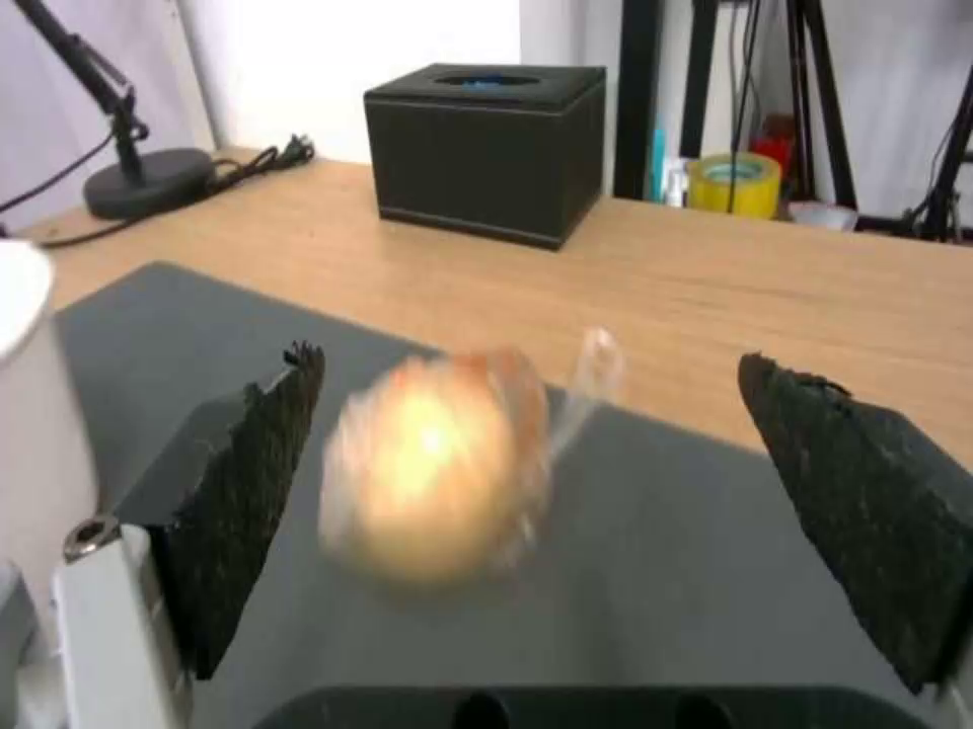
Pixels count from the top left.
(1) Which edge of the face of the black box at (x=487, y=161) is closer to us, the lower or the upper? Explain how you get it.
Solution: Normal (right, down, forward): (-0.47, 0.51, -0.72)
Result: the upper edge
